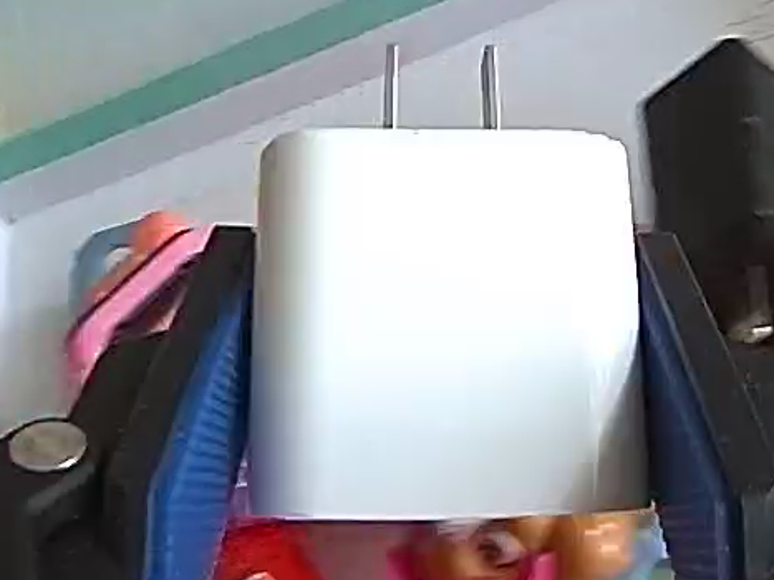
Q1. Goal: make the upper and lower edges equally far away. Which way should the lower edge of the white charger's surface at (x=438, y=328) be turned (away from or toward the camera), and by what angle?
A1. turn it 7 degrees away from the camera

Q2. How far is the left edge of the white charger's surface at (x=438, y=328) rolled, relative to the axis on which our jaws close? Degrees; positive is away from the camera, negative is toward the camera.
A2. 0

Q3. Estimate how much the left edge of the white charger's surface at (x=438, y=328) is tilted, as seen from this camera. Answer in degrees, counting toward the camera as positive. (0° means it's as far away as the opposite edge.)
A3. 0

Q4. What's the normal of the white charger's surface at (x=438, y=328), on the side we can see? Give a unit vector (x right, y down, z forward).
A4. [-0.04, -0.16, -0.99]

